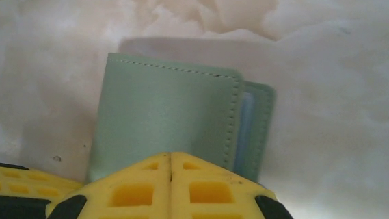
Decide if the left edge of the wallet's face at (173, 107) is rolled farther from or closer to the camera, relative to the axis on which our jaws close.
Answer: Farther from the camera
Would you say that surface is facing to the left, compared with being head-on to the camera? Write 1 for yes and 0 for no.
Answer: 1
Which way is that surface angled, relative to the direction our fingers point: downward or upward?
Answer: Upward
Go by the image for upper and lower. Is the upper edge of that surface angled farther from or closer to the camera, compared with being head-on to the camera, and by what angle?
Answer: Closer to the camera by 3°
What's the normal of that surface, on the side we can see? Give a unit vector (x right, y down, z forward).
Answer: (-0.40, 0.06, -0.92)
